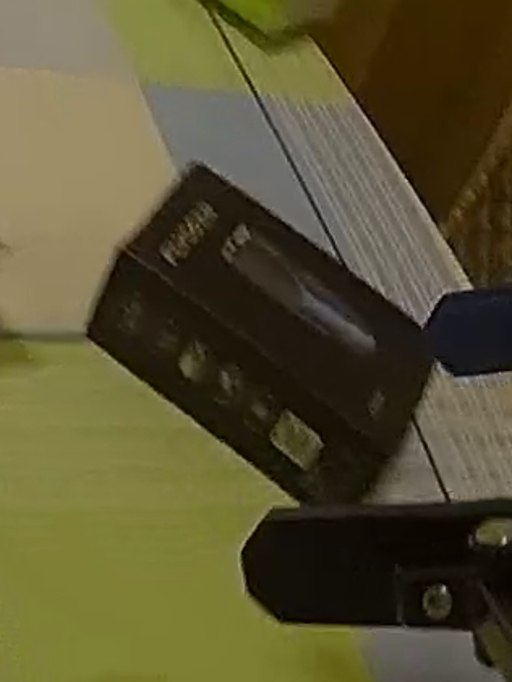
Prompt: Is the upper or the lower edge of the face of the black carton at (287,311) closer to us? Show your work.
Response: Normal (right, down, forward): x=0.43, y=-0.66, z=-0.62
Result: the lower edge

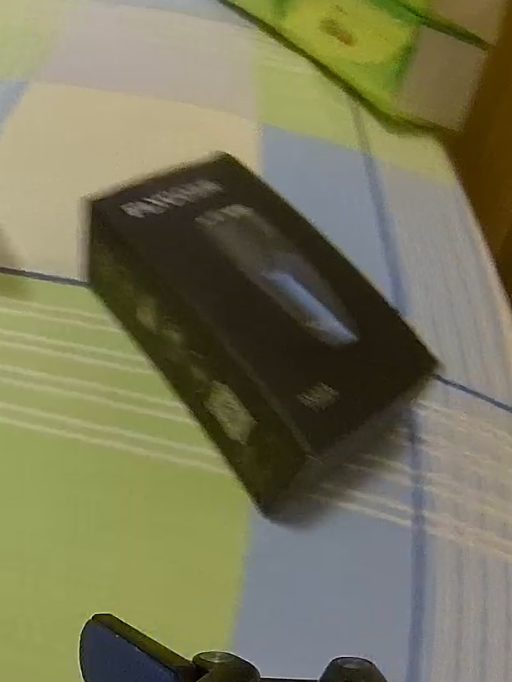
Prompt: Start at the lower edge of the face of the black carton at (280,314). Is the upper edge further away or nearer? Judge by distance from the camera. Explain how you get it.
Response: Normal (right, down, forward): x=0.29, y=-0.61, z=-0.74
Result: further away

